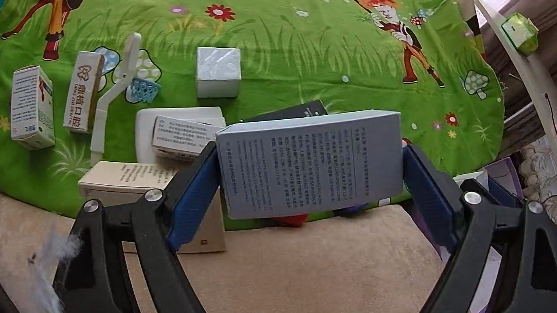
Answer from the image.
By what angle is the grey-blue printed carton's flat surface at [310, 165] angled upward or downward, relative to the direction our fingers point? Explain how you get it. Normal (right, down, forward): (-0.05, 0.22, -0.97)
Fingers: (0.11, -0.56, 0.82)
Result: up by 21 deg
